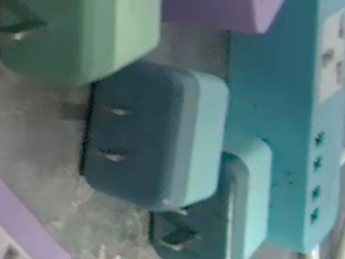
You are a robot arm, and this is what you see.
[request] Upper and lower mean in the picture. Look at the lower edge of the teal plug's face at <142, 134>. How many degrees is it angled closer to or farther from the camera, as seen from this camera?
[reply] 5° farther from the camera.
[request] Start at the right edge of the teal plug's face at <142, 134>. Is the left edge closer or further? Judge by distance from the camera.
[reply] Further.
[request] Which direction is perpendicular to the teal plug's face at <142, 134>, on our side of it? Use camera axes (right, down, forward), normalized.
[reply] x=-0.28, y=0.07, z=-0.96
